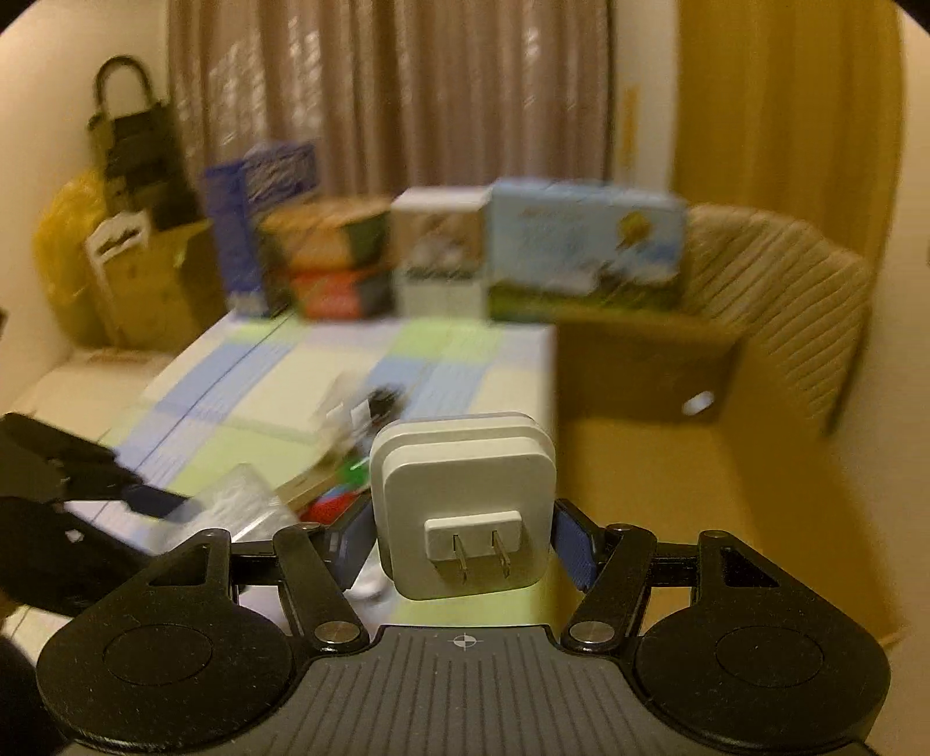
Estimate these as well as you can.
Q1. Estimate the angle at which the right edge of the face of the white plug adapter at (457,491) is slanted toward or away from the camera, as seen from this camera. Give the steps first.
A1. Normal (right, down, forward): [0.09, 0.14, -0.99]
Result: Away by 5 degrees.

